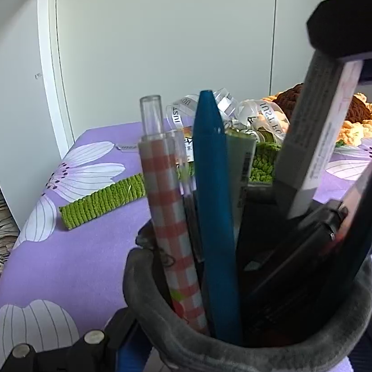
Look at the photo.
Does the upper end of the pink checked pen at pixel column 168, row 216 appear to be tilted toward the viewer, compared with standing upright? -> no
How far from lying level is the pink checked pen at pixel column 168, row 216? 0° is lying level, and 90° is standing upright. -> 63°
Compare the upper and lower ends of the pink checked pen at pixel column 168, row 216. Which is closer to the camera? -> upper
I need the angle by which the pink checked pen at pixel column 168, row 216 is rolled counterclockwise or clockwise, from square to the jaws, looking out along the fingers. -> 8° CCW
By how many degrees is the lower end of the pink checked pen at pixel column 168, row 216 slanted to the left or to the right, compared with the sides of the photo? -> 11° right
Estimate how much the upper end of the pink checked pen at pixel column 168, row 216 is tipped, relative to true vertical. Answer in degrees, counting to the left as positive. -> 2
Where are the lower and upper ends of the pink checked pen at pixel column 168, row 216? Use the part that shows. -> column 197, row 335 and column 149, row 96
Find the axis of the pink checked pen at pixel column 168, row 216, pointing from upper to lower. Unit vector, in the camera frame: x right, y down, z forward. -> x=0.17, y=0.98, z=0.09
